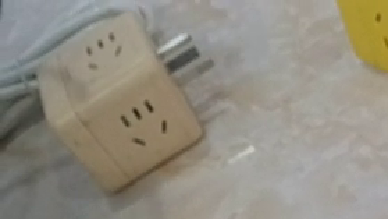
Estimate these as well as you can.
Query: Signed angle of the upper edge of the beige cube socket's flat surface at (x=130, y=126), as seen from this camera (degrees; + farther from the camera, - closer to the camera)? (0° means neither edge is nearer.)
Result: -33
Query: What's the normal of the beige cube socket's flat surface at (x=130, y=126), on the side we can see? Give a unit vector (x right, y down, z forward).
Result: (0.27, 0.51, -0.82)
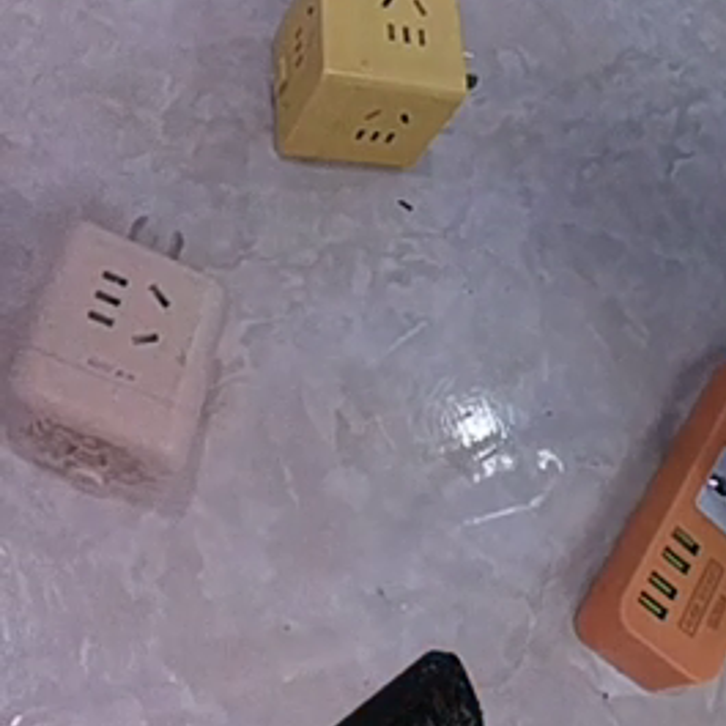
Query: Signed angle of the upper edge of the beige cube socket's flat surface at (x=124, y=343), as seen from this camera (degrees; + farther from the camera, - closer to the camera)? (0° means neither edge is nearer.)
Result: 20
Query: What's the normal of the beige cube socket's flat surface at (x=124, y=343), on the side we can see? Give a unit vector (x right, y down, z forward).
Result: (0.35, -0.34, -0.87)
